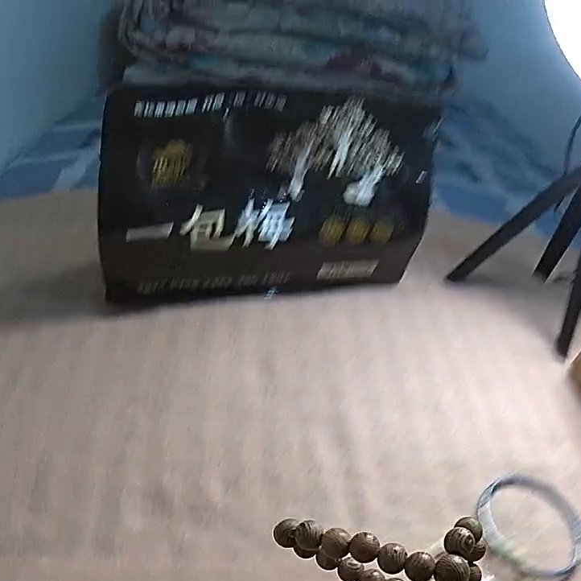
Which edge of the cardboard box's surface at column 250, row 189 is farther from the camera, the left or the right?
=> the right edge
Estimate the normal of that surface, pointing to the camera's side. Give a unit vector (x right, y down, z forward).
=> x=0.31, y=0.22, z=-0.92
